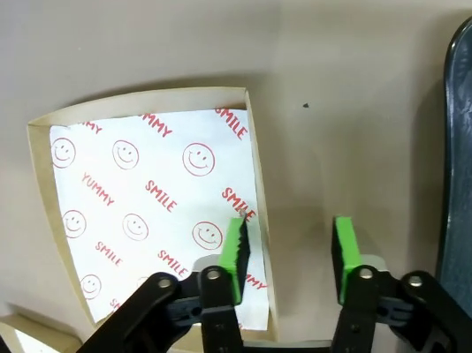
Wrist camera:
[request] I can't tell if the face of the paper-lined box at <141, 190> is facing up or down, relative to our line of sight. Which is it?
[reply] down
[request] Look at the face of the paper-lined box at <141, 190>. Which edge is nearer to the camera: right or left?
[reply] the right edge
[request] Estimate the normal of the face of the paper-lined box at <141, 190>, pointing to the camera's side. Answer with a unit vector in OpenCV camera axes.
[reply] (-0.22, 0.30, -0.93)
